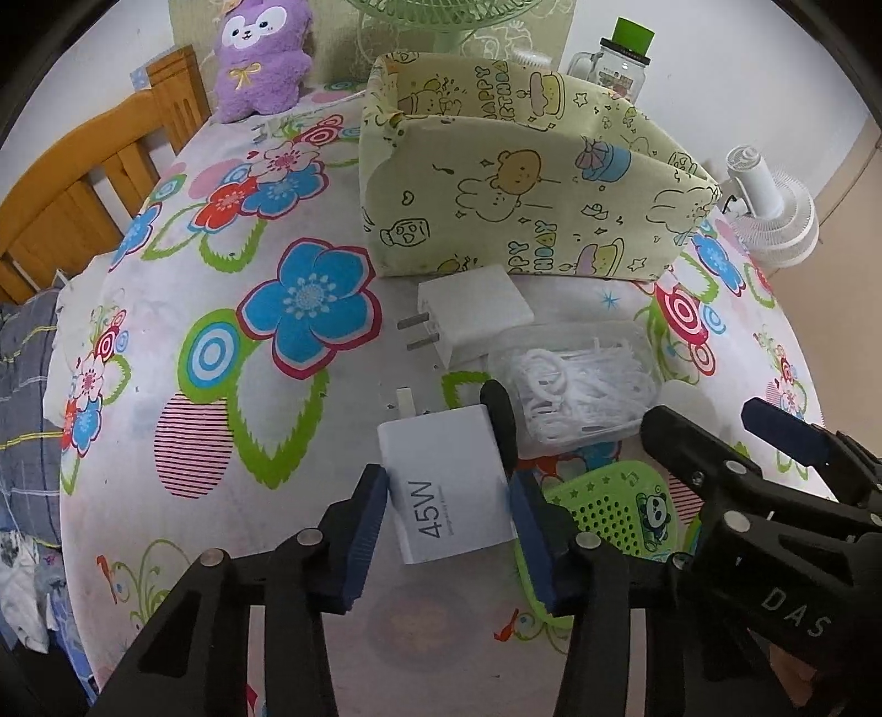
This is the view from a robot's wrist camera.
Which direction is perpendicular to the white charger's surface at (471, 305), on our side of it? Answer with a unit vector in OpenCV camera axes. (0.09, -0.44, -0.89)
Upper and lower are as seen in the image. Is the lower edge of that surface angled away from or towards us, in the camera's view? towards
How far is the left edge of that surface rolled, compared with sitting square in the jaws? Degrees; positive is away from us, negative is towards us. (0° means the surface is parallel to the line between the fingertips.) -5
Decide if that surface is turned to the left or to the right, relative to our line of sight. right
